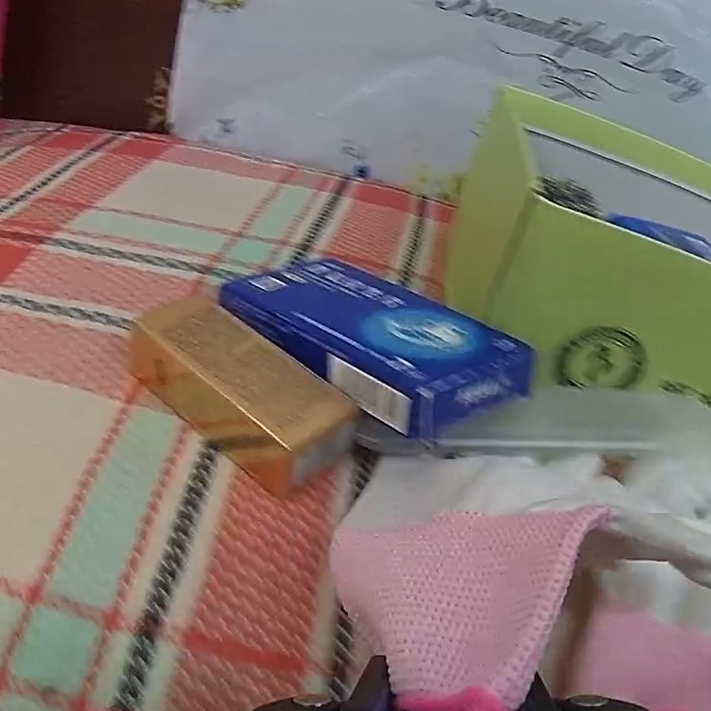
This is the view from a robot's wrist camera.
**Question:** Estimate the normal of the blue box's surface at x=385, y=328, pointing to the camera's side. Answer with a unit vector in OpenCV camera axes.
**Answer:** (0.05, -0.86, -0.51)

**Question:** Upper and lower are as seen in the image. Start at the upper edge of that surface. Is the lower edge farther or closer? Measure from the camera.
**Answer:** Closer.

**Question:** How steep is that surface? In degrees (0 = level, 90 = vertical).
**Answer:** 11 degrees.

